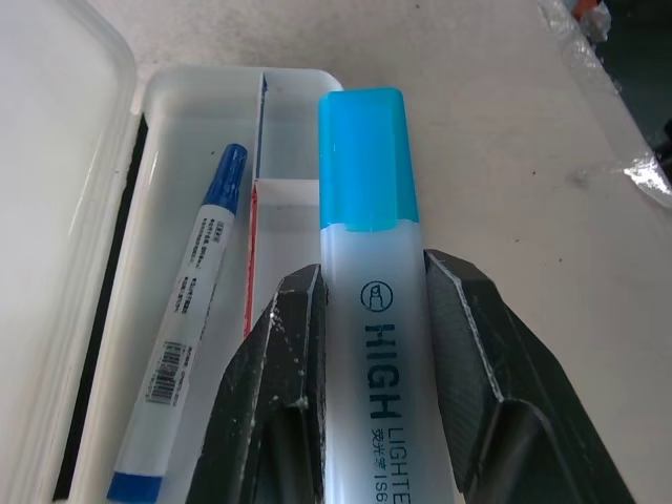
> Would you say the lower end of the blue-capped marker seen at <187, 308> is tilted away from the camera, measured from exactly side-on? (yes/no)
No.
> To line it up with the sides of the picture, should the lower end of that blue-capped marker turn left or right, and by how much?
Turn it 17 deg right.
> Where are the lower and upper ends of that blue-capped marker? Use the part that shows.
<128, 502> and <238, 144>
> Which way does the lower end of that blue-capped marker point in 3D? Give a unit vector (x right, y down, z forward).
x=-0.14, y=0.89, z=-0.44
